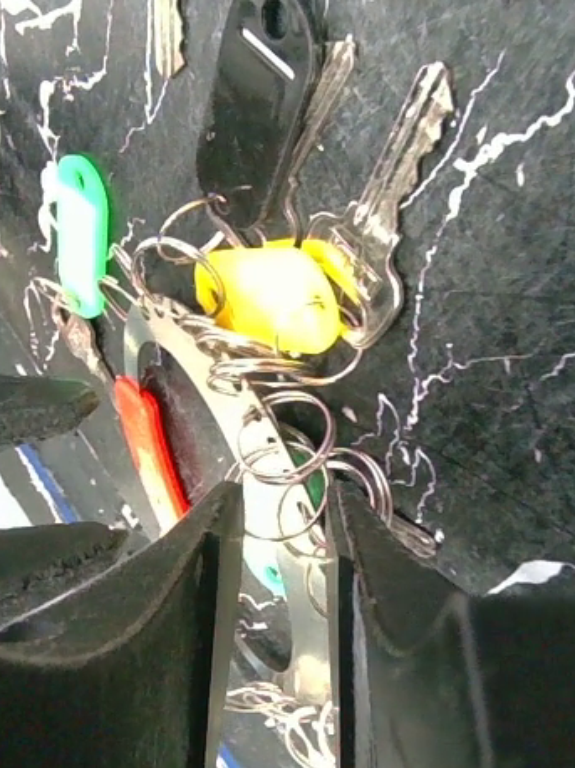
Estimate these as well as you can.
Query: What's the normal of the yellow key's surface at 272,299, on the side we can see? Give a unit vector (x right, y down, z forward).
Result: (-0.72, 0.31, -0.62)
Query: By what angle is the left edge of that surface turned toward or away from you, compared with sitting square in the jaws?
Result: Away by 45°.
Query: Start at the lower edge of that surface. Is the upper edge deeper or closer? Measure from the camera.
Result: Closer.
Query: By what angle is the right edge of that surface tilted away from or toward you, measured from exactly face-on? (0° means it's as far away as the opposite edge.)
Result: Toward by 49°.
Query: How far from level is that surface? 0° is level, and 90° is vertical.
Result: 5°.
